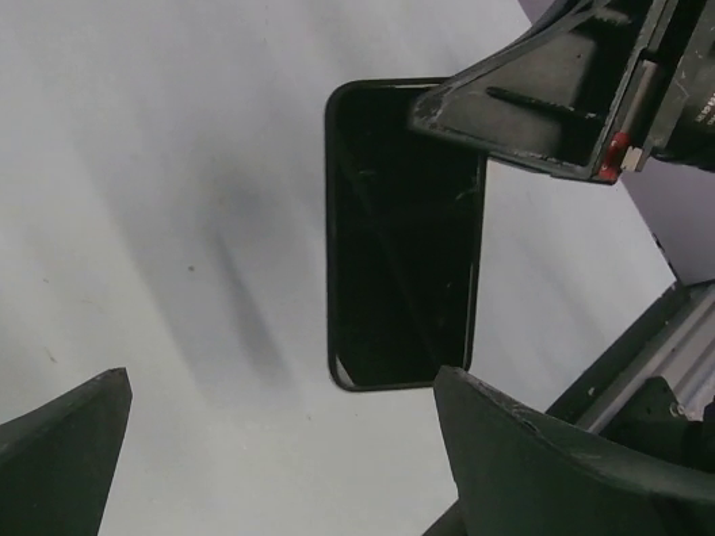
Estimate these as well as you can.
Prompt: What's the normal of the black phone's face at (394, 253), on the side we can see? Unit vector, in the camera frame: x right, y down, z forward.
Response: (0.22, 0.19, -0.96)

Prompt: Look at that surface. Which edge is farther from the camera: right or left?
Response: The right edge.

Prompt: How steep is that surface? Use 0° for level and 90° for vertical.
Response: 36°.

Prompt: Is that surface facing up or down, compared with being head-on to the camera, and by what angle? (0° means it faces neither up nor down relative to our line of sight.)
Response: 10° down.

